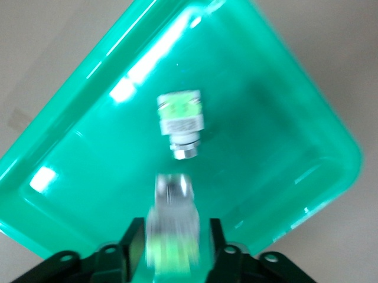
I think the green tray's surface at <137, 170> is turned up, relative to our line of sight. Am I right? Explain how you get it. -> Normal (right, down, forward): x=0.00, y=0.34, z=-0.94
Result: No.
